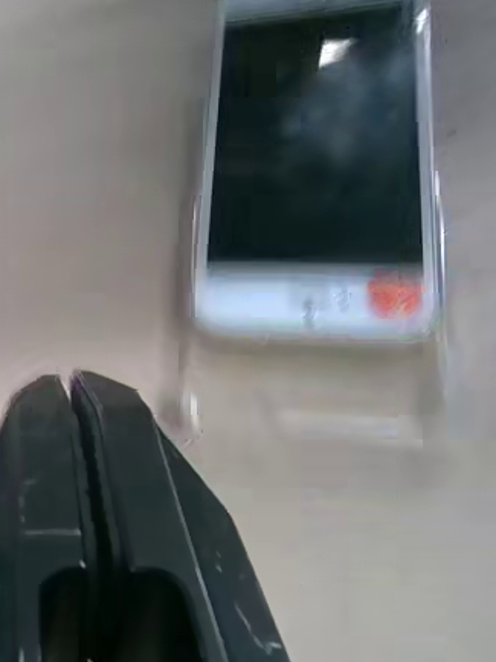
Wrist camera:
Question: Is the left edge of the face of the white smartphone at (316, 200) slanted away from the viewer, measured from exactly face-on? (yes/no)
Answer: no

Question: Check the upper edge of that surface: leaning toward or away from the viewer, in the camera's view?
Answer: away

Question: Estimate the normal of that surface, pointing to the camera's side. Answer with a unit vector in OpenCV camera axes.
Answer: (0.07, -0.36, -0.93)

